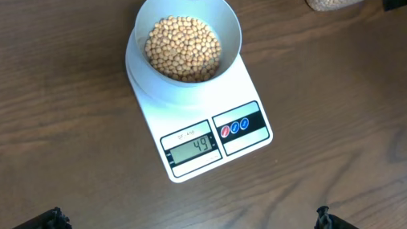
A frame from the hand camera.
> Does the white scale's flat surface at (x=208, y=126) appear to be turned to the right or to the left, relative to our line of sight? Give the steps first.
Normal (right, down, forward): (0.23, -0.13, -0.97)
Result: Right.
